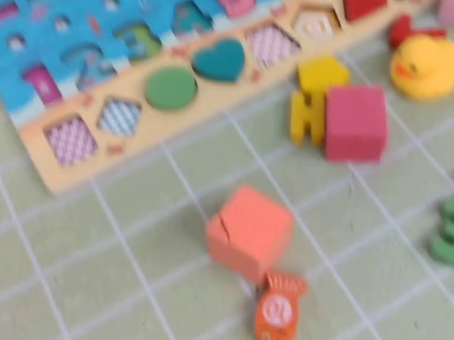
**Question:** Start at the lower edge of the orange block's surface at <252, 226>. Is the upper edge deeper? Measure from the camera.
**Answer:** Yes

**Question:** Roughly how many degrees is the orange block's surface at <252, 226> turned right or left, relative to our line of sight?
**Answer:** 0°

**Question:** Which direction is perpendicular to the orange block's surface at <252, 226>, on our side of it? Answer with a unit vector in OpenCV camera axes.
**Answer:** [-0.03, -0.47, -0.88]

